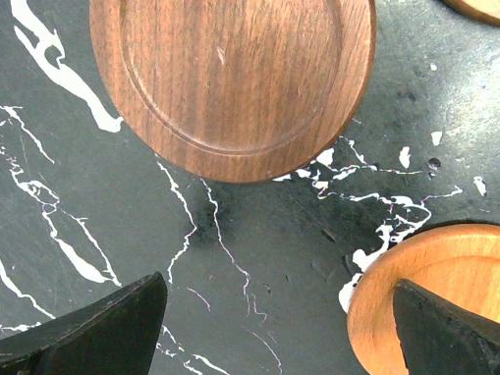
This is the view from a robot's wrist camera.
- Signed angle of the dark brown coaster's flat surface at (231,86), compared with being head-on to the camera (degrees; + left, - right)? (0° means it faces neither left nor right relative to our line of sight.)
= 14
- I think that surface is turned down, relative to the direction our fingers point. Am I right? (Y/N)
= N
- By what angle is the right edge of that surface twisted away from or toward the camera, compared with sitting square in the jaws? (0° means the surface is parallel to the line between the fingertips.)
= 7° toward.
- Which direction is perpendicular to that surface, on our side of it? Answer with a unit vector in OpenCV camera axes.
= [-0.20, 0.33, -0.92]
